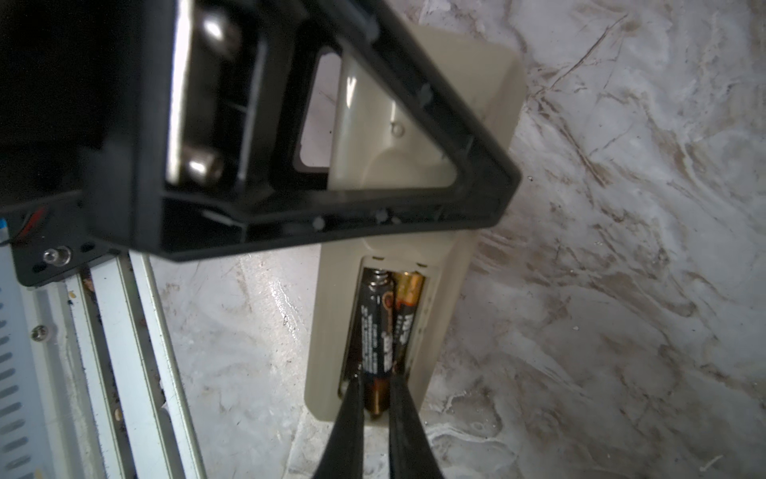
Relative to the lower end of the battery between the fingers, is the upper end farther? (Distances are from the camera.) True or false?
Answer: False.
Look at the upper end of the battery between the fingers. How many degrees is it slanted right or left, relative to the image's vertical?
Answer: 0 degrees.
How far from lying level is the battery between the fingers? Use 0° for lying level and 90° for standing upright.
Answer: 22 degrees.
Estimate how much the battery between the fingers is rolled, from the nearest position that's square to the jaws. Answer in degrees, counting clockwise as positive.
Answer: 0
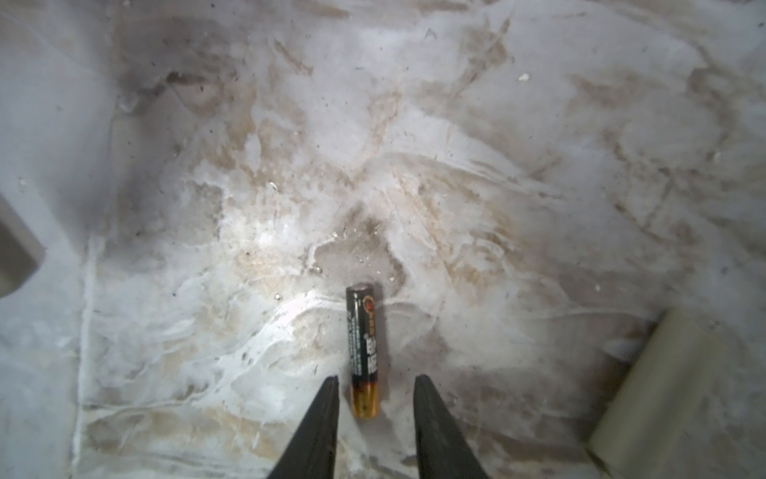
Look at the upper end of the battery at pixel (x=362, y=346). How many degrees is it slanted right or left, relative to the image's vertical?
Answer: 2 degrees left.
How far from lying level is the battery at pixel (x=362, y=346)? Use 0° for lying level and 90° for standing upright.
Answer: 2 degrees.
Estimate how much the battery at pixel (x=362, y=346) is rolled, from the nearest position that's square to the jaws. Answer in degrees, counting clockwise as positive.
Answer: -2
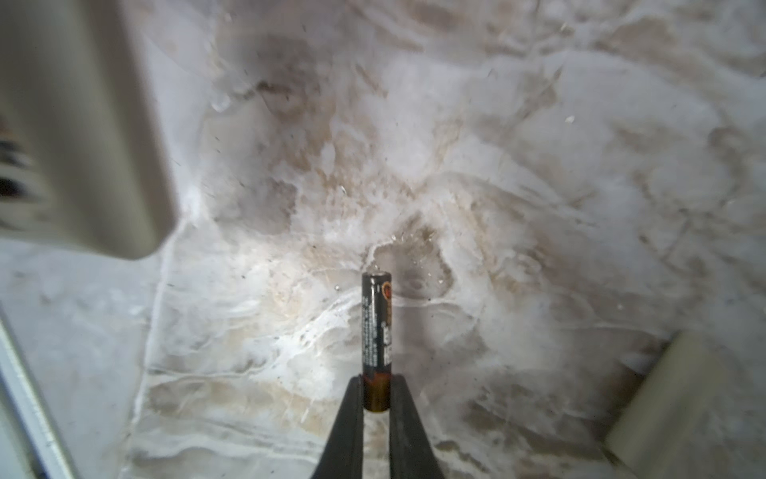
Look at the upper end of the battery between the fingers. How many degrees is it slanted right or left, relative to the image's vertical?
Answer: 1 degree right.
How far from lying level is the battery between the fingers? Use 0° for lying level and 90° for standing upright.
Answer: 5 degrees.
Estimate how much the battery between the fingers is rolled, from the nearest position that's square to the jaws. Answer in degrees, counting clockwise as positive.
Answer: 1
